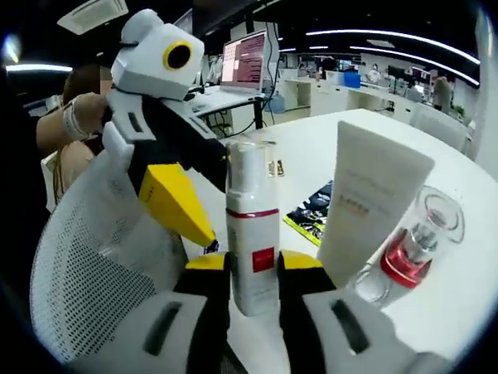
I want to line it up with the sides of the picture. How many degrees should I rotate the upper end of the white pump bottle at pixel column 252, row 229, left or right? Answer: turn it 3 deg right
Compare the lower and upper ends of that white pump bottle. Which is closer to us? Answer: upper
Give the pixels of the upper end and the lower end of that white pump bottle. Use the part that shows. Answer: column 248, row 141 and column 257, row 316
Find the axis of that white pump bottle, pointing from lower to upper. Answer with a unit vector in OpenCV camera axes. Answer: x=-0.04, y=-0.99, z=-0.11
